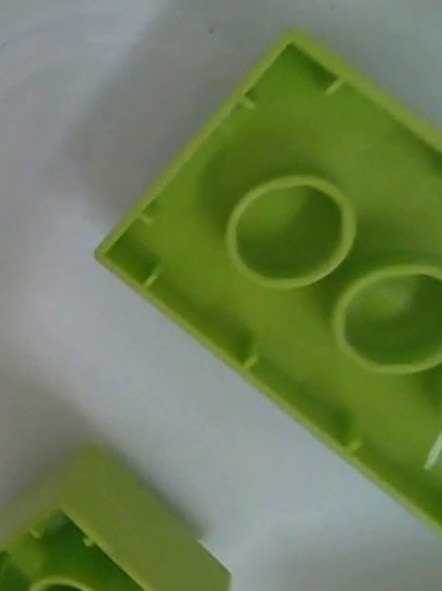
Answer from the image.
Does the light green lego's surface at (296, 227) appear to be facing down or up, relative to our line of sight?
down
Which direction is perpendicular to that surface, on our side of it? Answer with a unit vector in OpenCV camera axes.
x=-0.07, y=0.32, z=-0.94
